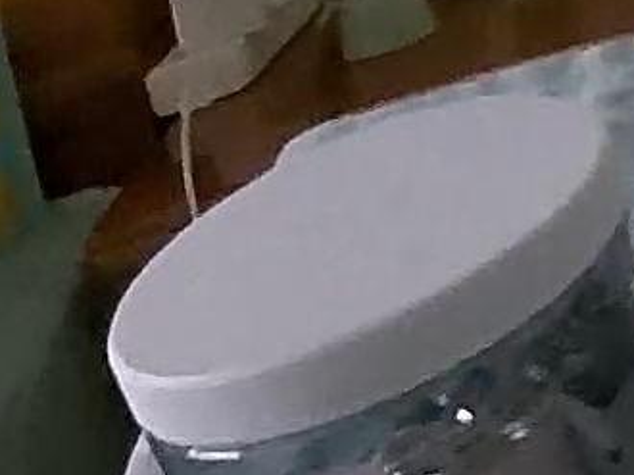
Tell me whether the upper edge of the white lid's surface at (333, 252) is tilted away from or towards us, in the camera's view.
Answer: away from us
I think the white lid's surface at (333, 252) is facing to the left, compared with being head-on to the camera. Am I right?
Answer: yes
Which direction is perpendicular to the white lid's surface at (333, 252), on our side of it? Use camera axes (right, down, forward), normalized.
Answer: x=-0.36, y=-0.86, z=-0.36
